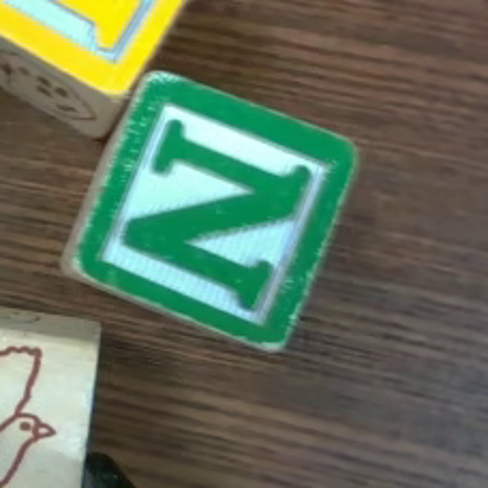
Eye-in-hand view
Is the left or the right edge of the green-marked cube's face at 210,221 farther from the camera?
right
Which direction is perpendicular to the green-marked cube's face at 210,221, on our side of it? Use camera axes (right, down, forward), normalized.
(0.27, -0.04, -0.96)
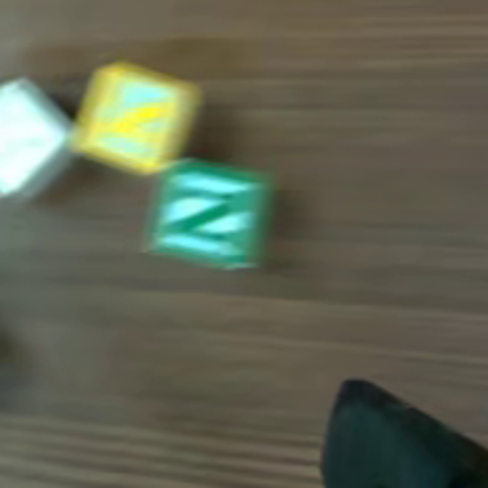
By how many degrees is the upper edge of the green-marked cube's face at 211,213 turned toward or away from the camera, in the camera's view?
away by 2°
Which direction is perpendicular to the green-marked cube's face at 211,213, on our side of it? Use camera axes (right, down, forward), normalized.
(0.01, 0.00, -1.00)
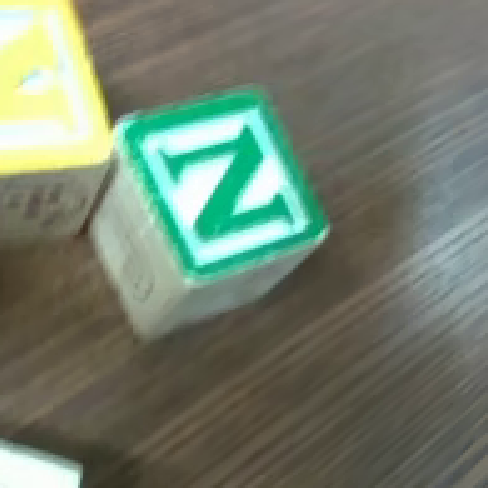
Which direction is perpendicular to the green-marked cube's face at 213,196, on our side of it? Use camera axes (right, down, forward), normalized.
(0.36, -0.39, -0.85)
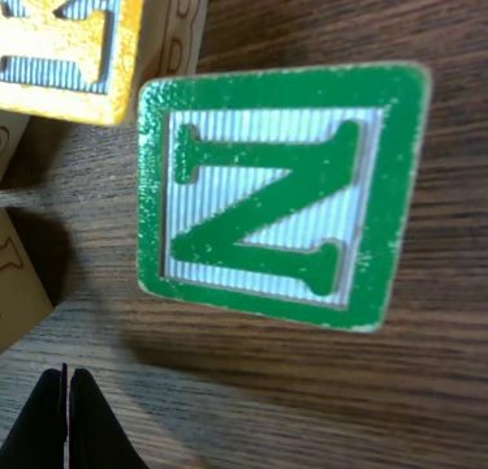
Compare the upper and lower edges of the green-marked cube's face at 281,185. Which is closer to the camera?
upper
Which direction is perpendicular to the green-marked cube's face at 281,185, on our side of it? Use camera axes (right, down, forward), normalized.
(-0.15, 0.28, -0.95)
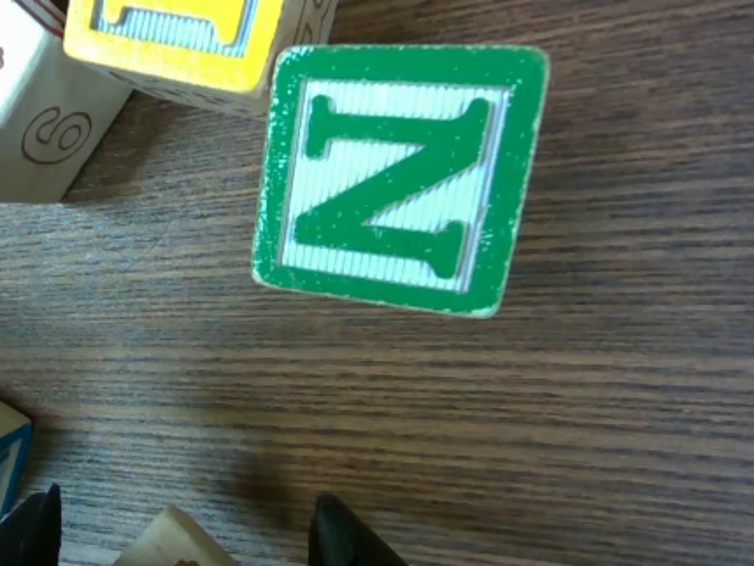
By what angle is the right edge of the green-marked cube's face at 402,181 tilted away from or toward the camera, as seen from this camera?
toward by 1°
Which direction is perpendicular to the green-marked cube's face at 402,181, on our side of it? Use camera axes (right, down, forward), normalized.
(-0.06, 0.11, -0.99)
